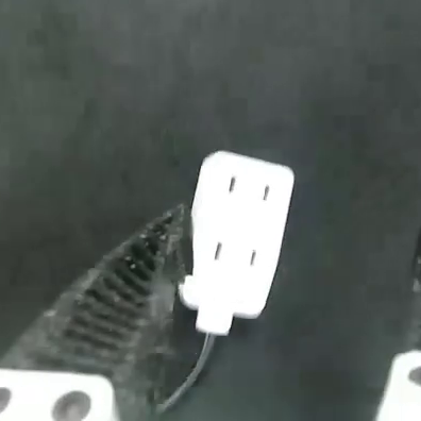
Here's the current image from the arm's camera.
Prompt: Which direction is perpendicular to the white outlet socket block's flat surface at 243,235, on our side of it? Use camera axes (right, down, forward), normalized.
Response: (0.08, -0.01, -1.00)

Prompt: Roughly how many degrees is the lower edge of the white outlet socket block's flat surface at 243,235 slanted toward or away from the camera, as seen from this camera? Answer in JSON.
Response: {"direction": "away", "degrees": 3}

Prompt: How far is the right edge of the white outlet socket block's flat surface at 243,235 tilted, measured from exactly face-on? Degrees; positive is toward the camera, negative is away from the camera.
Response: -9

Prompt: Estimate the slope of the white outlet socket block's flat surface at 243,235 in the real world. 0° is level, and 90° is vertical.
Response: 3 degrees.

